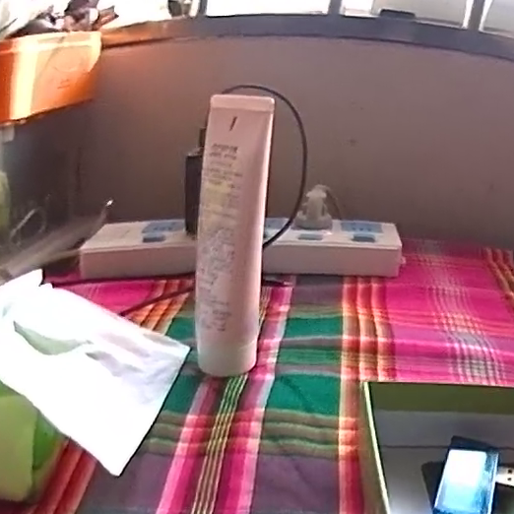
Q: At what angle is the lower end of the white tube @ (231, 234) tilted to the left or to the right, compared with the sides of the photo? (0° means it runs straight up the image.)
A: 3 degrees left
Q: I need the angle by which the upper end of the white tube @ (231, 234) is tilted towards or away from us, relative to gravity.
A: 4 degrees away
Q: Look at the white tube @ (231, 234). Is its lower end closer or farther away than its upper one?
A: Farther away
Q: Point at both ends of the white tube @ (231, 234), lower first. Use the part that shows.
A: (228, 376) and (243, 94)
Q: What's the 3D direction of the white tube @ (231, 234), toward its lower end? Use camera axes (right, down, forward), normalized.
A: [-0.02, 0.97, 0.25]
